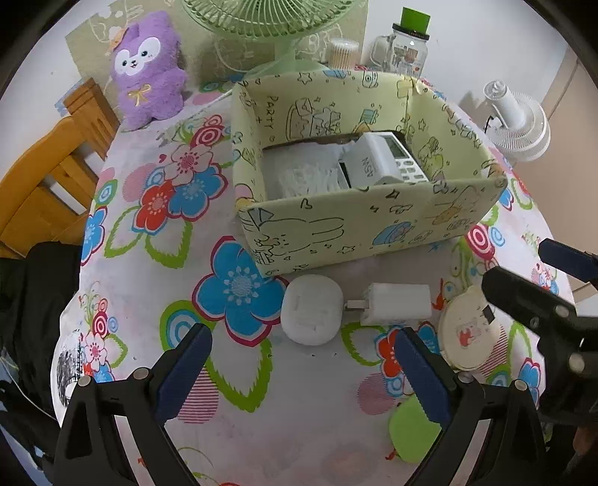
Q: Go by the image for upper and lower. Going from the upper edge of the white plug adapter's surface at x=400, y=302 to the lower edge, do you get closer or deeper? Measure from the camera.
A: Closer
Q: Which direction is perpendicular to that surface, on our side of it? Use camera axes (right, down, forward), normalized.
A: [0.00, -0.42, -0.91]
